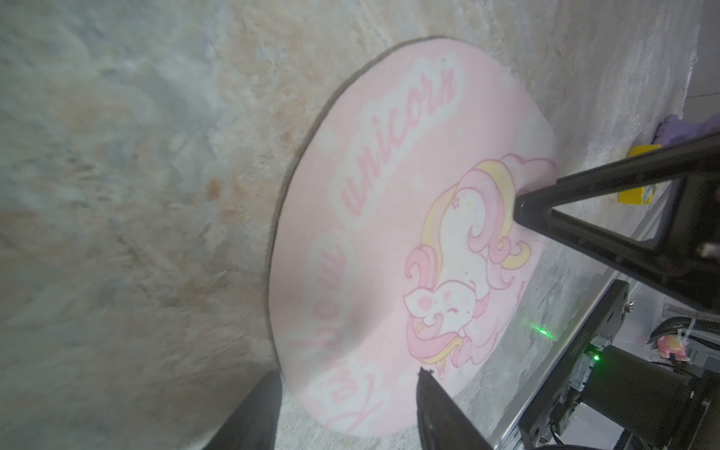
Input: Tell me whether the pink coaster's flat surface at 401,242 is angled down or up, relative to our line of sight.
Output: down
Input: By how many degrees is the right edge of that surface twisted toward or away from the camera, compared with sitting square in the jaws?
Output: 30° away from the camera
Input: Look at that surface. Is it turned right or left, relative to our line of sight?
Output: right
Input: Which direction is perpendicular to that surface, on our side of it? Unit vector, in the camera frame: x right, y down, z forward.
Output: (0.52, 0.22, -0.83)
